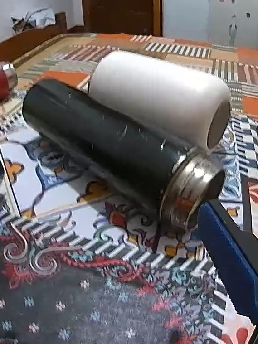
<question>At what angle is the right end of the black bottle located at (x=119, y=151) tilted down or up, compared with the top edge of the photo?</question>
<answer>Down by 32°</answer>
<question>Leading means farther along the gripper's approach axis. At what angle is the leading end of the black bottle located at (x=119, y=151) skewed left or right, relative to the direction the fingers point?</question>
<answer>Left by 42°</answer>
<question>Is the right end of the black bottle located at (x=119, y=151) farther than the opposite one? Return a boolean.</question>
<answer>False</answer>
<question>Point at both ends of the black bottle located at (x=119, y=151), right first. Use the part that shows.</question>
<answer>(x=211, y=208) and (x=26, y=94)</answer>
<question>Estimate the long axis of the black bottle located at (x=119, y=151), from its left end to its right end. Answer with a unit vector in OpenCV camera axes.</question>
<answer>[0.72, 0.48, -0.51]</answer>
